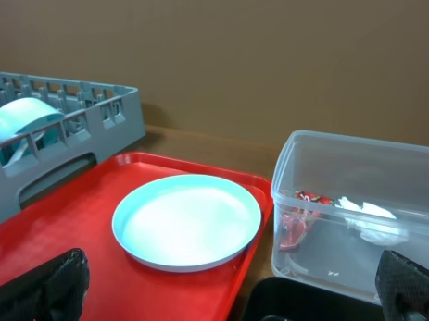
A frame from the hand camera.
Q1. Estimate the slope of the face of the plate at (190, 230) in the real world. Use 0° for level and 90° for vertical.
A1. 1 degree

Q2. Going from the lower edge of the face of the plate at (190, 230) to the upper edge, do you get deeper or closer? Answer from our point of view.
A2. Deeper

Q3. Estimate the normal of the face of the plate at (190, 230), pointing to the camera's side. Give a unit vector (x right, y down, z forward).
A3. [0.00, -0.88, -0.47]

